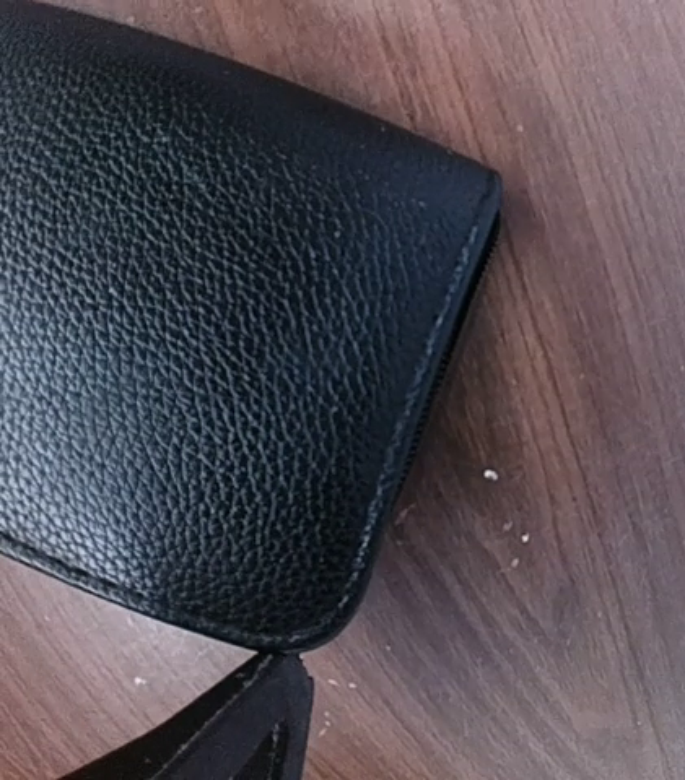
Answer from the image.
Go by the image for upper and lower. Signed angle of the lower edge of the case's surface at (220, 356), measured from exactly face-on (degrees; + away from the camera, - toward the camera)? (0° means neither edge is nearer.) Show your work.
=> Normal (right, down, forward): [0.12, -0.03, -0.99]
Result: -5
